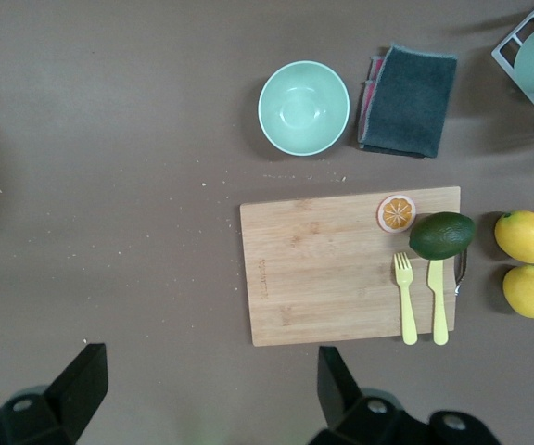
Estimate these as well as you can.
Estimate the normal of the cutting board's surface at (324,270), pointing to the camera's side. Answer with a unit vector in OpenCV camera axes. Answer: [0.04, 0.21, -0.98]
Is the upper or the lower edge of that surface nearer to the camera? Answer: the upper edge
